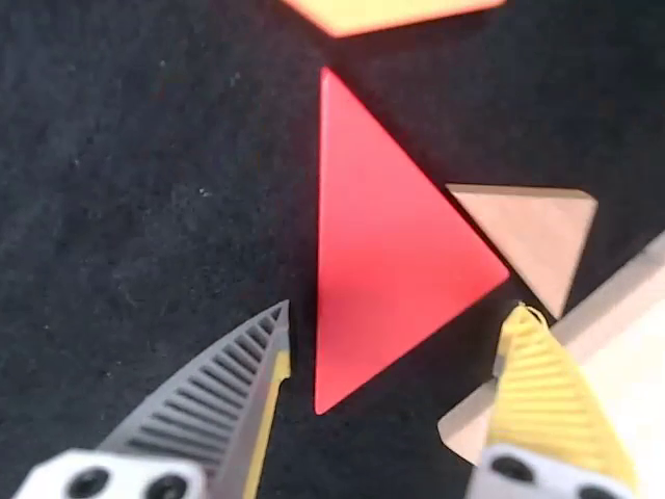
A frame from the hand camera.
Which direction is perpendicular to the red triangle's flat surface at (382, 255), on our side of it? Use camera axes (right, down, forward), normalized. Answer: (0.03, 0.42, -0.91)
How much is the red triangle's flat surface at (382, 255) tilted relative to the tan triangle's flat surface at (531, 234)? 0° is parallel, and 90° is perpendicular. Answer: 3°
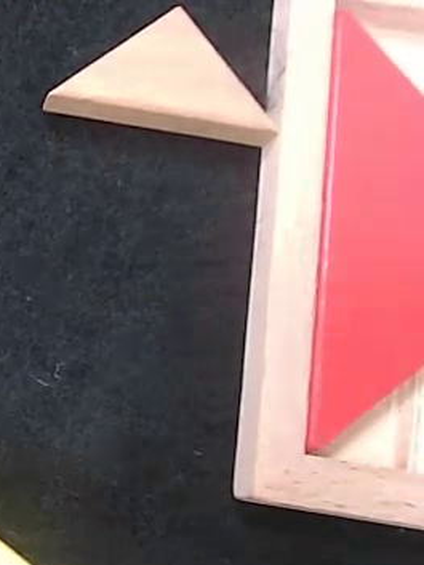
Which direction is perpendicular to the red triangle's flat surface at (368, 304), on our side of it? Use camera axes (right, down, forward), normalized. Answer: (0.37, -0.29, -0.89)
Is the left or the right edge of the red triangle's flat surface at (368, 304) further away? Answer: the right edge
